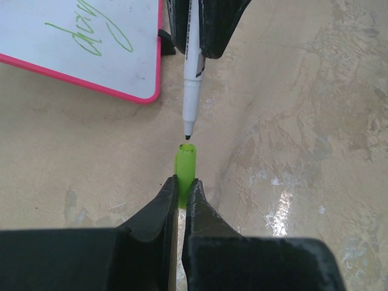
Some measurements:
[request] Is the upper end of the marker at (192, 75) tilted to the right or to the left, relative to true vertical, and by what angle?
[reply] 7° right
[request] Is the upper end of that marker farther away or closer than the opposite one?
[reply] closer
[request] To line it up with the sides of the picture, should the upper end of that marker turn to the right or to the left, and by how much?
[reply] turn it 2° left
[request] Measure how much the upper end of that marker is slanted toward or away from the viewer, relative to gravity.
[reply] 37° away
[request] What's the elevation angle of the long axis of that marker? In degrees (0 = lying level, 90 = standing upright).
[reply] 53°
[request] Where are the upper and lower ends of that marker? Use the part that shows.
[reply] (195, 0) and (190, 139)
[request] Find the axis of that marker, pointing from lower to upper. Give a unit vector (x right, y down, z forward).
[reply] x=0.04, y=-0.91, z=-0.42
